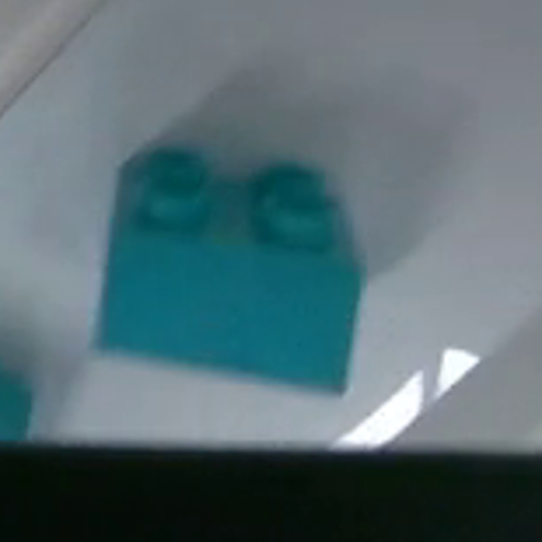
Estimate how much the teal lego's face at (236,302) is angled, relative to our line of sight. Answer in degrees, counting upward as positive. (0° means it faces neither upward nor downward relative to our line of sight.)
-18
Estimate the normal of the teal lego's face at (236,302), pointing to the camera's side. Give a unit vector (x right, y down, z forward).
(0.00, 0.28, -0.96)
